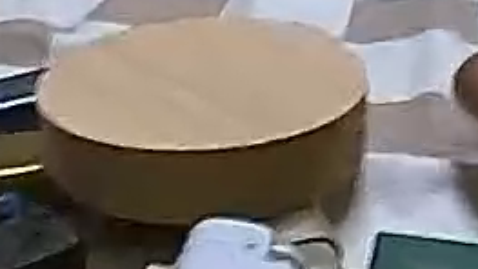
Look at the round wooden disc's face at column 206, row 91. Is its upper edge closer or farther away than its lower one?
farther away
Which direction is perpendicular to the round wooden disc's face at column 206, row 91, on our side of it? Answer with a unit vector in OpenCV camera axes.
[-0.03, -0.88, -0.47]
